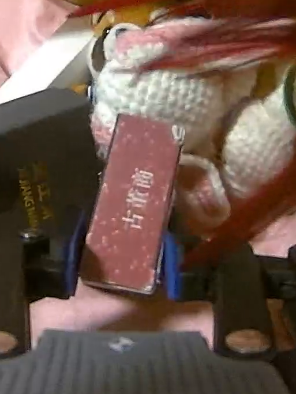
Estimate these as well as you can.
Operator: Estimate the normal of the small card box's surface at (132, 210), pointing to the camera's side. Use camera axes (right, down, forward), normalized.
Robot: x=0.05, y=-0.42, z=-0.91
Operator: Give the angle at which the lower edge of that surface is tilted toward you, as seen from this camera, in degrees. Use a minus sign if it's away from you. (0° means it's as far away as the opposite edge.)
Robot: 23
